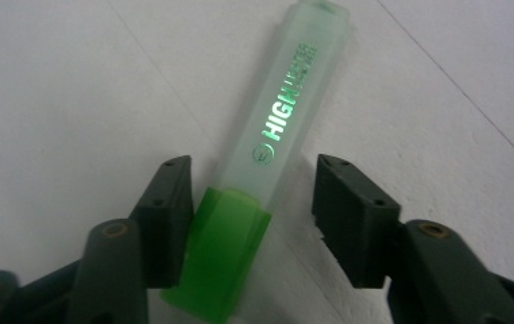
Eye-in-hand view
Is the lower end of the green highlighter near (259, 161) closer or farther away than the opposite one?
Closer
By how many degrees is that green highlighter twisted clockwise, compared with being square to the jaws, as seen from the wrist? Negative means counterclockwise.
27
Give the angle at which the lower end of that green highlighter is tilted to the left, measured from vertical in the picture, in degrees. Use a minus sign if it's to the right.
24
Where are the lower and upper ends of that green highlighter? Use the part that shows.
(191, 313) and (329, 2)
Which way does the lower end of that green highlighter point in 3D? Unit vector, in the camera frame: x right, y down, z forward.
x=-0.40, y=0.89, z=-0.22
